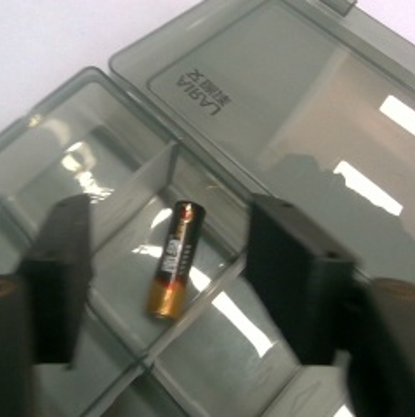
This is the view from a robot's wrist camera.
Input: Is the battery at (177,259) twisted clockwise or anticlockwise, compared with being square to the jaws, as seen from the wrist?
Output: clockwise
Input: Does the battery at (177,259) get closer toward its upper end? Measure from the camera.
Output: no
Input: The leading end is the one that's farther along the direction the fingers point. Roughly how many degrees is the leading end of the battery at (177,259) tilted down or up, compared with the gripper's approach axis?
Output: 55 degrees up
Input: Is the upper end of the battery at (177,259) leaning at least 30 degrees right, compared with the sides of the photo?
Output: no
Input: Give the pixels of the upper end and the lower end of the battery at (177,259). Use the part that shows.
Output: (192,202) and (160,318)
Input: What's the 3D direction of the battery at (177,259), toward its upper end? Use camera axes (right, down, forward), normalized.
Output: [0.23, -0.91, 0.34]
